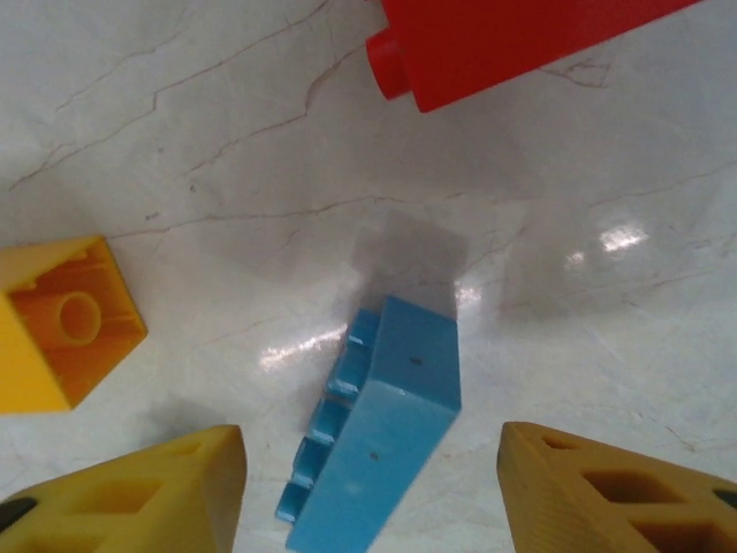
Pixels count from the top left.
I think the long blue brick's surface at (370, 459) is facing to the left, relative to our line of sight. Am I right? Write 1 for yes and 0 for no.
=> 1
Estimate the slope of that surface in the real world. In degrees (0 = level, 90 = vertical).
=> 1°
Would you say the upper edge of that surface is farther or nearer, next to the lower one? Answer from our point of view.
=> nearer
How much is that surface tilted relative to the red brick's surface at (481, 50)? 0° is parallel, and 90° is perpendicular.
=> 7°
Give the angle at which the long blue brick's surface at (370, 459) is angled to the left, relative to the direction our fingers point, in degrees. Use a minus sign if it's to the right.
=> 9
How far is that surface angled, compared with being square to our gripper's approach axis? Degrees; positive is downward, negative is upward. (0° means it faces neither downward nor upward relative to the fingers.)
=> 2
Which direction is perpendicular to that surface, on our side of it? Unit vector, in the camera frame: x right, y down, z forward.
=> x=-0.15, y=0.46, z=-0.88
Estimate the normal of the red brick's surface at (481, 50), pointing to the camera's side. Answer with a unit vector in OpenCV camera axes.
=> x=-0.14, y=0.56, z=-0.82
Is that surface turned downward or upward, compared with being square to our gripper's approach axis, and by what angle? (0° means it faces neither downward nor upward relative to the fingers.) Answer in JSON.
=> {"direction": "down", "degrees": 8}
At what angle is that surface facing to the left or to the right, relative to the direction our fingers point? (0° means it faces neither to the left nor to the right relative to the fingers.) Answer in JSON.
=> {"direction": "left", "degrees": 9}
